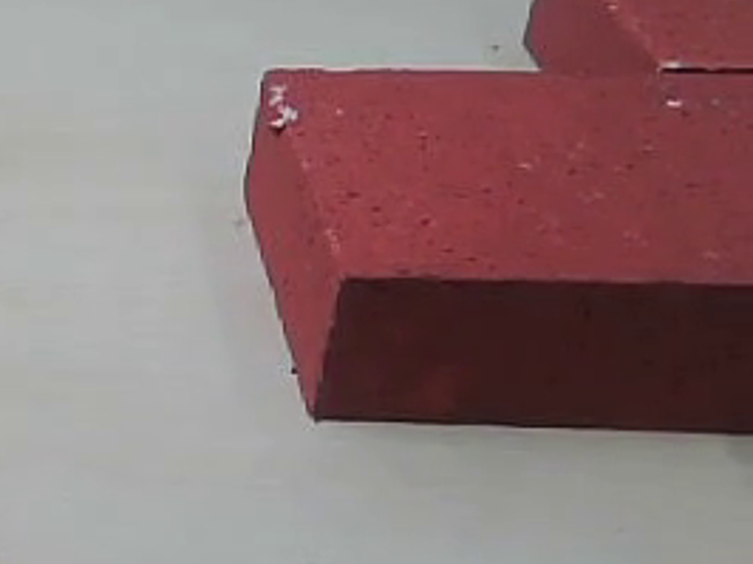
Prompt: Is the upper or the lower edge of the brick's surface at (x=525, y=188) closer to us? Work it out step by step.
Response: Normal (right, down, forward): (0.17, -0.81, -0.56)
Result: the lower edge

